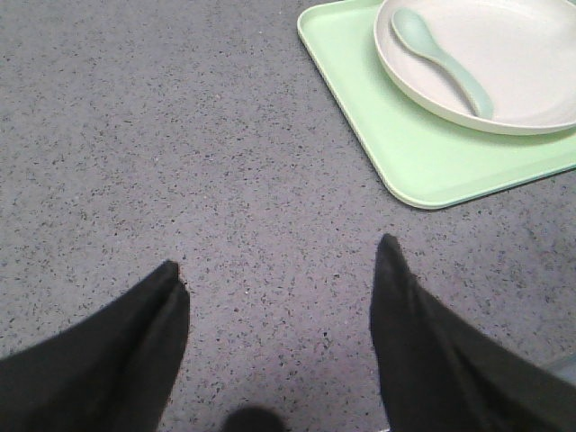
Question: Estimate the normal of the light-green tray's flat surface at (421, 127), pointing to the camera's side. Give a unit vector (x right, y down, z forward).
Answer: (0.02, -0.52, -0.85)

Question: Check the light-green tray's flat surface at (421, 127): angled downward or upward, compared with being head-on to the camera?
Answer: upward

